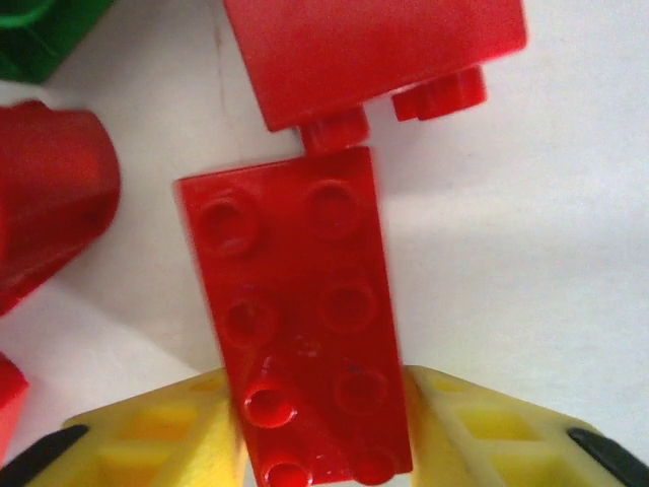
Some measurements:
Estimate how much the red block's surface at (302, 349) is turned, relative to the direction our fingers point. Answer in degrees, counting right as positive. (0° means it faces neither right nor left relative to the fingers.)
4

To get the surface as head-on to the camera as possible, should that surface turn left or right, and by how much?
Turn it left by 1 degree

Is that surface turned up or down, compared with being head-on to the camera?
Down

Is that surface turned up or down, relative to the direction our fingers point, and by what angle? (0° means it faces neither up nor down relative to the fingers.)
Up by 9 degrees

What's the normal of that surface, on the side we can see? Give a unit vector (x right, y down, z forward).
x=0.07, y=0.30, z=-0.95

